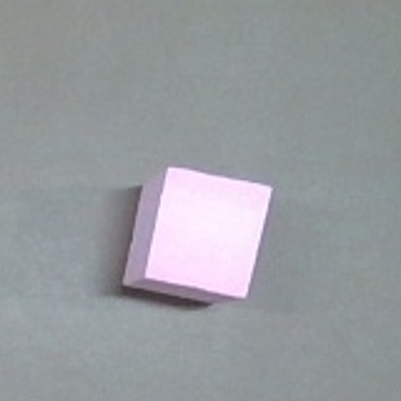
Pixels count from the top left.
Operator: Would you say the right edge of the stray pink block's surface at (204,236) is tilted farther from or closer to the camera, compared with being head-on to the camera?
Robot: Farther from the camera.
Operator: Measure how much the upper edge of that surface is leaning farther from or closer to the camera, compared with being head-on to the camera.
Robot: Farther from the camera by 5°.
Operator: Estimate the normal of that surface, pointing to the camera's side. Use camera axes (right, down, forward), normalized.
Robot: (0.27, -0.12, -0.96)
